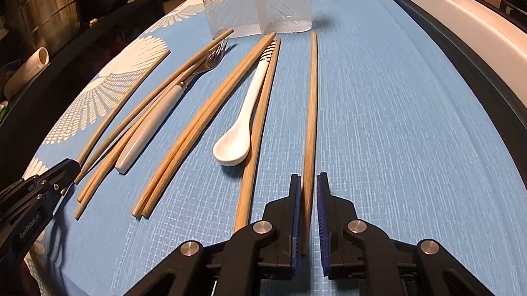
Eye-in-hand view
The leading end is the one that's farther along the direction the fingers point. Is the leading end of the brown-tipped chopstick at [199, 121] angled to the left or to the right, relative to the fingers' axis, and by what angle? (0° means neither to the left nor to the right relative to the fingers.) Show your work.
Ends: upper [274, 33]; lower [138, 218]
Axis, lower to upper (right, down, forward): x=0.36, y=-0.75, z=0.56
Fingers: x=0.17, y=-0.35, z=0.92
Result: to the right by 16°
